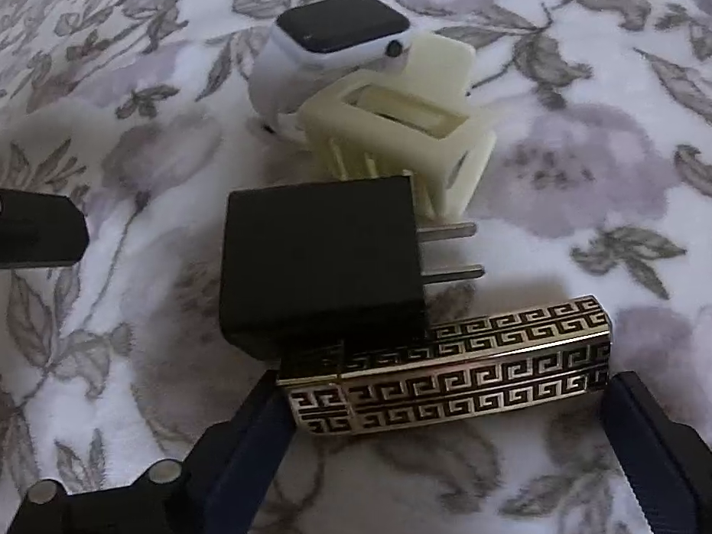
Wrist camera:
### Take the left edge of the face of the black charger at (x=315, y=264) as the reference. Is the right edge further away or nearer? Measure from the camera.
Nearer

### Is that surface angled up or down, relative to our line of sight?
Up

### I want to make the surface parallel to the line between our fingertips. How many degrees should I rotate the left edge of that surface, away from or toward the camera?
Turn it 3° away from the camera

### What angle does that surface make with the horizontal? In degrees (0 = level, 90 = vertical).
7°

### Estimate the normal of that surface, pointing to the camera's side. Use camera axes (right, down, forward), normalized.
(-0.13, -0.39, -0.91)

